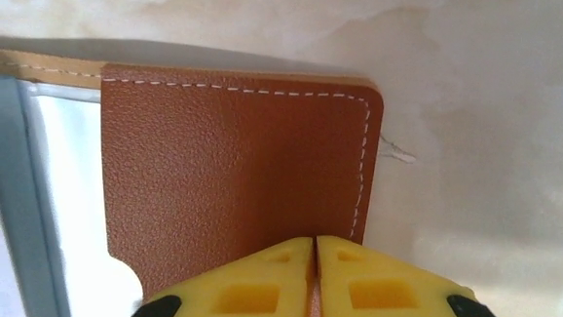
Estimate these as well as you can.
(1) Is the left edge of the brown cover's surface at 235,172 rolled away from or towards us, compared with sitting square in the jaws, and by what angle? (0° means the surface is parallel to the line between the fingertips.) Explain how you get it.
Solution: Normal (right, down, forward): x=-0.10, y=0.41, z=-0.91
Line between the fingertips: x=1.00, y=0.00, z=-0.08
Result: 2° away from us.
